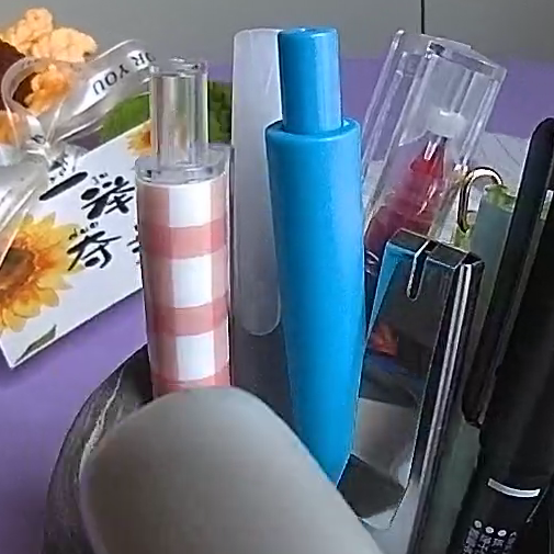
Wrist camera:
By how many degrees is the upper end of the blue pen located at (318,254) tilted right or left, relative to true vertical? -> Right by 3°.
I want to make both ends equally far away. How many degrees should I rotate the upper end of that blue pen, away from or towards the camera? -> Turn it away from the camera by 18°.
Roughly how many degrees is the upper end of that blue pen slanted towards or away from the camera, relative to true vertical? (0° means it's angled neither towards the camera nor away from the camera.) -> Away by 22°.
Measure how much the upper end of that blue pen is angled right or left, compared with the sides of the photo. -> Left by 3°.
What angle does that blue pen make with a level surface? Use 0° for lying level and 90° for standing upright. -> 68°.
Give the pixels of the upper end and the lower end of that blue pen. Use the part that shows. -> (307,27) and (331,482)
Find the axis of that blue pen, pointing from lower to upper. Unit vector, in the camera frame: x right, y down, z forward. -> (-0.07, -0.95, -0.31)
